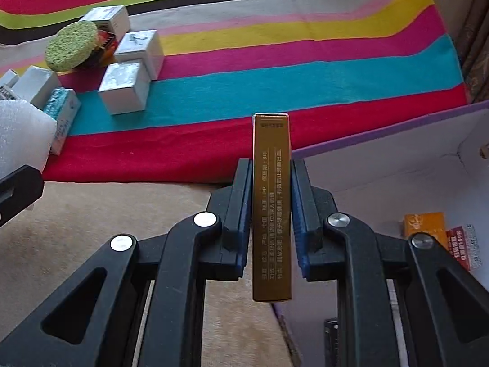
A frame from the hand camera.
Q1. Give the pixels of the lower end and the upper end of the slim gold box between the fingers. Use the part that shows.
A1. column 274, row 302 and column 268, row 113

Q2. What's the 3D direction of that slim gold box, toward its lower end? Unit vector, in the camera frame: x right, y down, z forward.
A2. x=0.00, y=0.99, z=-0.15

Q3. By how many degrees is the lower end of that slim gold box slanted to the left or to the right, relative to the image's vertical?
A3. Right by 2°

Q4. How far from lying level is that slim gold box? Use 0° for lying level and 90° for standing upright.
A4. 17°

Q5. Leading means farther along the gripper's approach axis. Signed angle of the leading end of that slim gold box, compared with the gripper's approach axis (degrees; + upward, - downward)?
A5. 48

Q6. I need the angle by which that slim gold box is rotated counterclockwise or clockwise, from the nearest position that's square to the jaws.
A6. CCW by 2°

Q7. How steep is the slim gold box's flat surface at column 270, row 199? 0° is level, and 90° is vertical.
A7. 17°

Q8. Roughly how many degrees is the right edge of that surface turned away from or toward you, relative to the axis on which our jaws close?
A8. Away by 4°

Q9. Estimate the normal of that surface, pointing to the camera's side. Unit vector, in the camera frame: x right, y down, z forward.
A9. x=0.00, y=-0.16, z=-0.99

